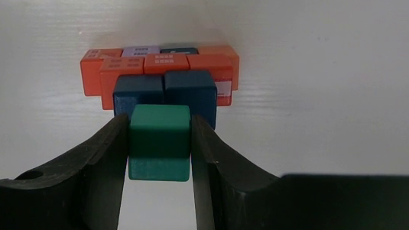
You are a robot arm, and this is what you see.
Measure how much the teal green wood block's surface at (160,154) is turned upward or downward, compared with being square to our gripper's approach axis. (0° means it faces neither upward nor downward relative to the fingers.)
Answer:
up by 37°
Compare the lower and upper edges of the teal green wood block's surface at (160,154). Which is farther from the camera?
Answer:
lower
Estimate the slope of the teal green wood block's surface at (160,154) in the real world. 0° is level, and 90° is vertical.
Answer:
10°
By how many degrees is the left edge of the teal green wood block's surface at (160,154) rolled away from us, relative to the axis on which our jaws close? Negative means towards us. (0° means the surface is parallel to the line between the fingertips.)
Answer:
0
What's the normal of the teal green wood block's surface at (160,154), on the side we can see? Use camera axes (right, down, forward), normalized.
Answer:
(0.09, 0.33, -0.94)
